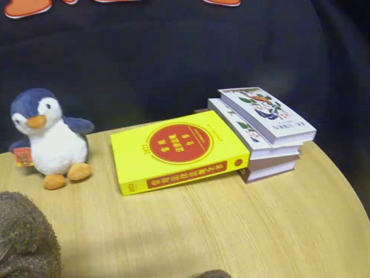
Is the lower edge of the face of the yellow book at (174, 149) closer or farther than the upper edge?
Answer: closer
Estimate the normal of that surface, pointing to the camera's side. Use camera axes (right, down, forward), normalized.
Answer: x=-0.05, y=-0.78, z=-0.62
